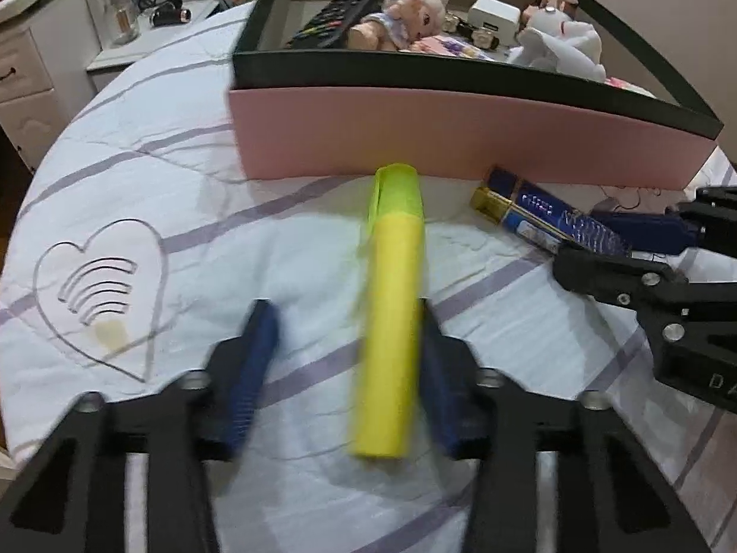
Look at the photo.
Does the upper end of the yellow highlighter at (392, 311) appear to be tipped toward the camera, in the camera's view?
no

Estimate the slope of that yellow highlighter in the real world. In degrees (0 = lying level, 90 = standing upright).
4 degrees

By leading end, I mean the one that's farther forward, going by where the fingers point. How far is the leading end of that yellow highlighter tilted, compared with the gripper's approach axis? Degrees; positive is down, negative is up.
-41

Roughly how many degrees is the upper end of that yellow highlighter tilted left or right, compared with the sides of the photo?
right by 3 degrees

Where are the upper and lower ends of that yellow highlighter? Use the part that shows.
(397, 163) and (380, 458)

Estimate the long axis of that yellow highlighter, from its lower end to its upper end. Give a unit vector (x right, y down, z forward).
(0.07, -0.91, 0.42)

